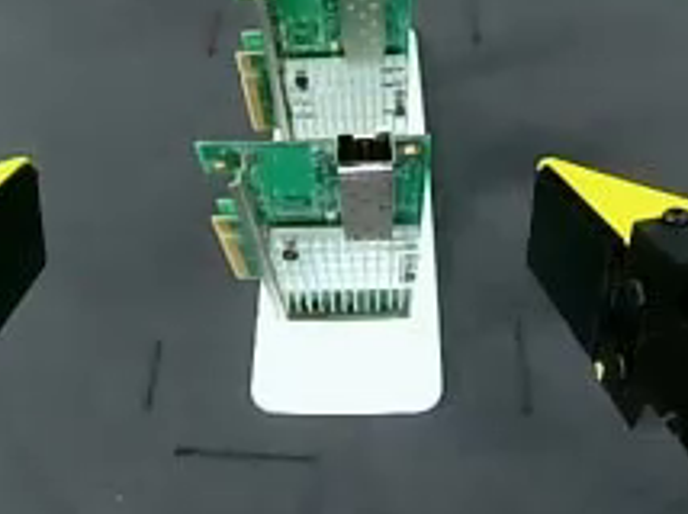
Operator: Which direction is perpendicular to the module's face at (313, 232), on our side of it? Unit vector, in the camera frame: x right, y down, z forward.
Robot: [0.03, 0.88, -0.47]
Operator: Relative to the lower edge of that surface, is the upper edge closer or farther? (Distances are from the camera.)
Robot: closer
